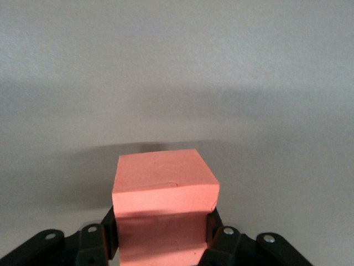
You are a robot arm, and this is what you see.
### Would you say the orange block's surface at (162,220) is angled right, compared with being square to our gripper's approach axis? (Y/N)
Y

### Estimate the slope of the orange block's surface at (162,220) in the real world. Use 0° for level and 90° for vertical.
6°.

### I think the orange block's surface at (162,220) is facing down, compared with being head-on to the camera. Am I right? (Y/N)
Y

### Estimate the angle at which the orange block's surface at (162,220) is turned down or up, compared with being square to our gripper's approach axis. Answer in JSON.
{"direction": "down", "degrees": 15}

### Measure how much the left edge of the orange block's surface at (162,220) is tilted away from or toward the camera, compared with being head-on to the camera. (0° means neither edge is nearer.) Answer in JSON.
{"direction": "toward", "degrees": 8}

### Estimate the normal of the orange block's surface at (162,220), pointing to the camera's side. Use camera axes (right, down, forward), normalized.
(0.16, 0.32, -0.93)

